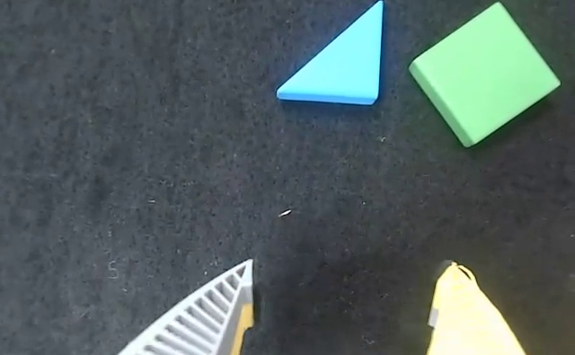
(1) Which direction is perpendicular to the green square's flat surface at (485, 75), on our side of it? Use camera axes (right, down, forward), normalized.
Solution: [-0.05, -0.11, -0.99]
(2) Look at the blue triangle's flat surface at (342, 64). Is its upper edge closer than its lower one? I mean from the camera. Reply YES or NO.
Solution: NO
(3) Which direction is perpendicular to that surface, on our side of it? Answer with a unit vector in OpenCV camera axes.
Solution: [-0.03, -0.10, -0.99]
